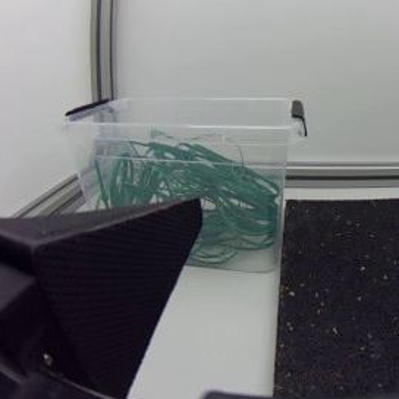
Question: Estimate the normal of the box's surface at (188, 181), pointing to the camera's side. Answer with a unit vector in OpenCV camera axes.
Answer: [-0.28, 0.54, -0.79]

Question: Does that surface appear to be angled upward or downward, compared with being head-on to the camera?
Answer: down

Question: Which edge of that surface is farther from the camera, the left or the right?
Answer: left

